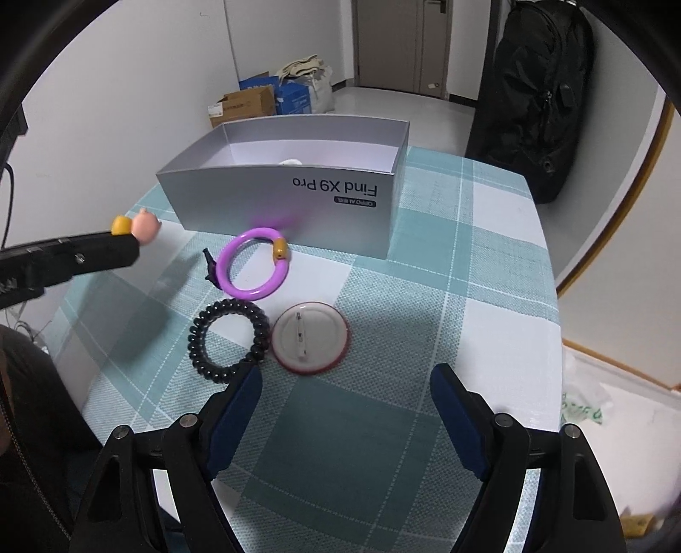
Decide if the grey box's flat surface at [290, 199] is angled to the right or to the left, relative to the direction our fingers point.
To the left
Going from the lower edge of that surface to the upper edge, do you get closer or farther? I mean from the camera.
Closer
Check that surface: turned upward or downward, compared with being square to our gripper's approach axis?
Downward
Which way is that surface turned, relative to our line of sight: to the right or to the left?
To the left
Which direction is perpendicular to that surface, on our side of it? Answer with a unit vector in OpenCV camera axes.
(-0.28, 0.76, -0.59)
